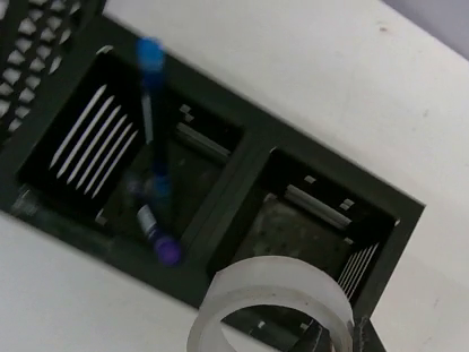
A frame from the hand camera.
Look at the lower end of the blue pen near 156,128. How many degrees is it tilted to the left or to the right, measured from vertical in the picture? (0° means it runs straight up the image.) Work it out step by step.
Ends: lower 163,210; upper 147,37
Result: right by 5 degrees
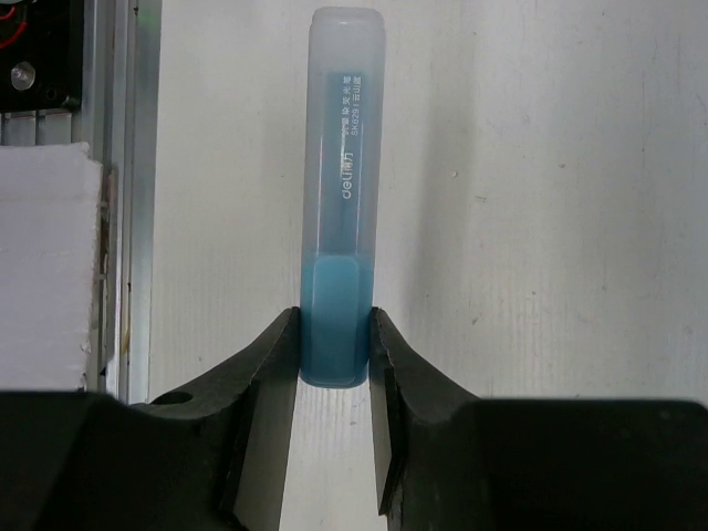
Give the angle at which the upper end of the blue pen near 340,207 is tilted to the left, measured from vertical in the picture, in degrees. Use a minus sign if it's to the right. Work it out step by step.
Ends: upper 348,7; lower 332,386
Result: -2
